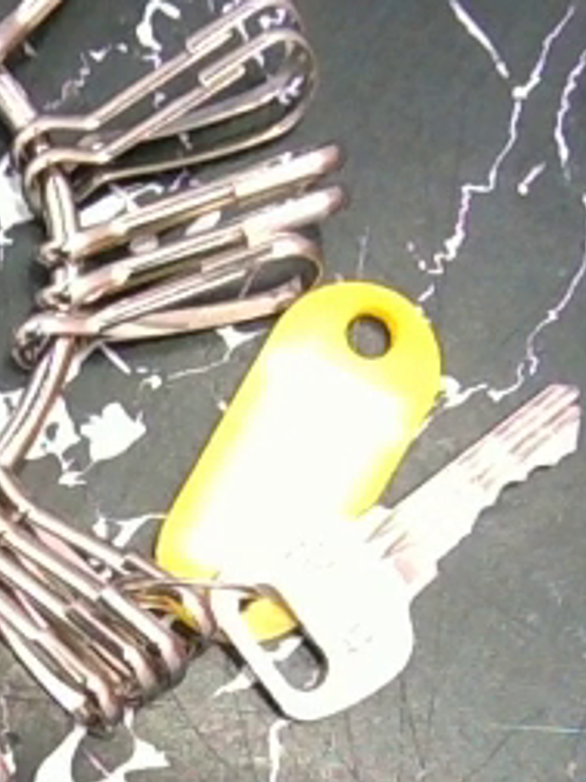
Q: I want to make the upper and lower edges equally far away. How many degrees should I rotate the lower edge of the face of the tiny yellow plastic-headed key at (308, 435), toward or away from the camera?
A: Turn it 16° away from the camera
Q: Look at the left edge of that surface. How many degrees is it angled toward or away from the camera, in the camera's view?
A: 15° toward the camera
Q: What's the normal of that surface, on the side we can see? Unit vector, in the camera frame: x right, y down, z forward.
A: x=0.23, y=-0.30, z=-0.92
